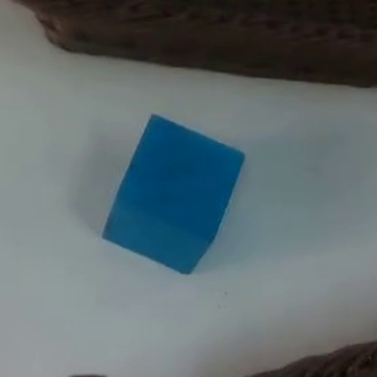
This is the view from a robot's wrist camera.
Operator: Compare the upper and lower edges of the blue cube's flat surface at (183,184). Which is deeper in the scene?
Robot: The upper edge
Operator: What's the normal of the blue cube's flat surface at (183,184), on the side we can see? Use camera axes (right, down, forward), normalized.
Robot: [0.25, -0.39, -0.89]
